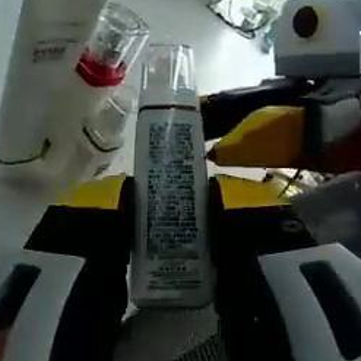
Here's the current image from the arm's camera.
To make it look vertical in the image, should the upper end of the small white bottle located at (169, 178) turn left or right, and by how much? turn it 2° right
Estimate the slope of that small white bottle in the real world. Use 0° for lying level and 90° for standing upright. 10°
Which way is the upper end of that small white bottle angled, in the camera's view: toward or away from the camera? away
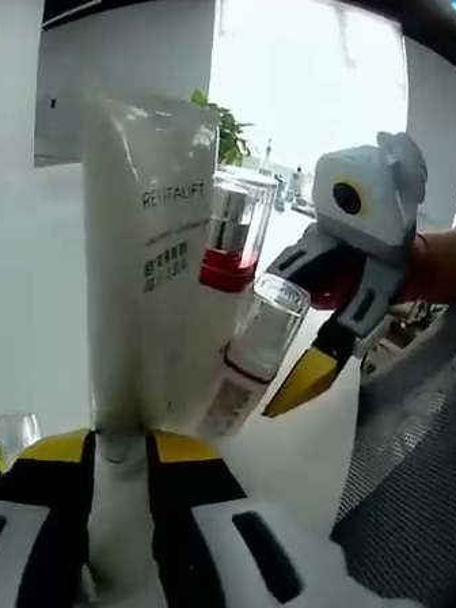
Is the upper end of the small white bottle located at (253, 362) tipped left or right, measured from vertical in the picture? right
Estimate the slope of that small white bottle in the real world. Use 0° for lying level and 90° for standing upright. 85°
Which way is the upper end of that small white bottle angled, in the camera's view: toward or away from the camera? toward
